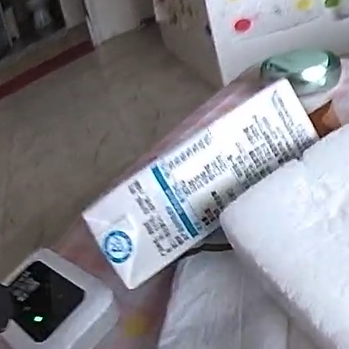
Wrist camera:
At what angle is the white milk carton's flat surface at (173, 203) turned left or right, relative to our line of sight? Left by 17°.
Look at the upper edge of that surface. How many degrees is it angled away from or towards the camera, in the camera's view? Towards the camera by 7°.
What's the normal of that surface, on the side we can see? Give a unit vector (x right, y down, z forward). (-0.29, 0.06, -0.96)
